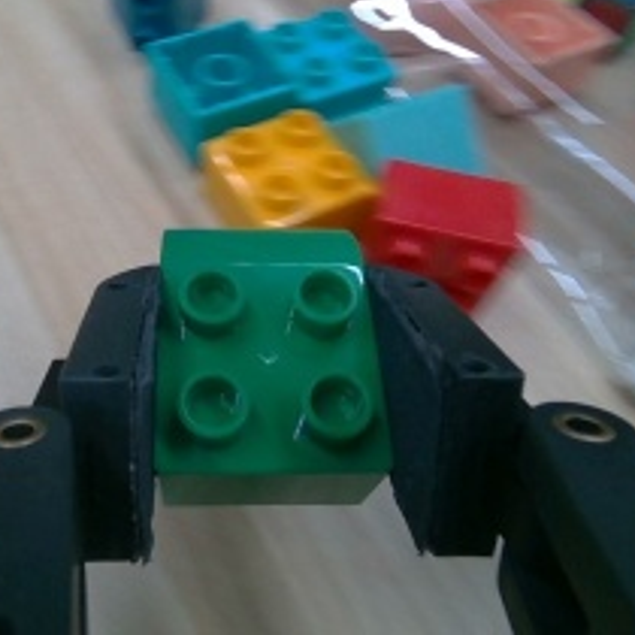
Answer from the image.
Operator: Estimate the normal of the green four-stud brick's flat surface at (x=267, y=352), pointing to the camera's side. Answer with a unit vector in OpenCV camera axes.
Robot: [0.20, -0.44, -0.88]
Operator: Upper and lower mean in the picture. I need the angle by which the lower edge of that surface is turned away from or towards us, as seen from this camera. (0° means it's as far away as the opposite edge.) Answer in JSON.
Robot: {"direction": "towards", "degrees": 23}
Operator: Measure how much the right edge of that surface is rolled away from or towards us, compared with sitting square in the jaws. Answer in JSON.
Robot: {"direction": "away", "degrees": 3}
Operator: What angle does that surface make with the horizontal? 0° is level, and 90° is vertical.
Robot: 4°
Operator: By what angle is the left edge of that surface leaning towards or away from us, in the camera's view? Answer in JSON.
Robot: {"direction": "towards", "degrees": 8}
